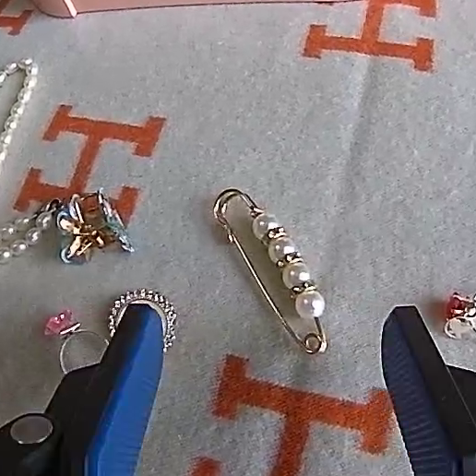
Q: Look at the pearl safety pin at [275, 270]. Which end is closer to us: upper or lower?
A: Lower.
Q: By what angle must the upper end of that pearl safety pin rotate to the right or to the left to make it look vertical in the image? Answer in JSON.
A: {"turn": "right", "degrees": 31}
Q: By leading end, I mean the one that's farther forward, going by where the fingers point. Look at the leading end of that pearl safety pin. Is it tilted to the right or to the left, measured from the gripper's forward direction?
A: Left.
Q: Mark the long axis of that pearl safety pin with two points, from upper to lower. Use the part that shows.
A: [226, 188] and [325, 352]
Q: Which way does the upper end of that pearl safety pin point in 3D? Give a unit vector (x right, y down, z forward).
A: [-0.45, -0.78, 0.44]
